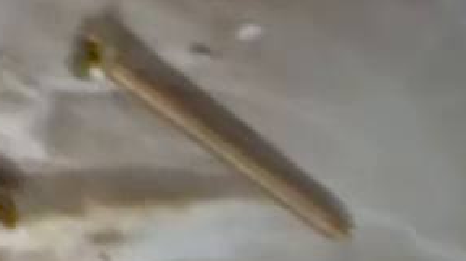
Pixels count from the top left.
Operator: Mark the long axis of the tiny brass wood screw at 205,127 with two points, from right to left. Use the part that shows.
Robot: 351,231 and 78,36
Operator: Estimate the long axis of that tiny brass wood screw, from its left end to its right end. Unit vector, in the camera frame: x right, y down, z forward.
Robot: (0.68, 0.44, 0.59)
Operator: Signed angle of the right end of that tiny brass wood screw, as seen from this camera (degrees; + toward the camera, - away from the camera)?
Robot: -36
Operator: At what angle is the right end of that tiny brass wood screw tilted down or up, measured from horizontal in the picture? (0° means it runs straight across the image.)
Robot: Down by 36 degrees
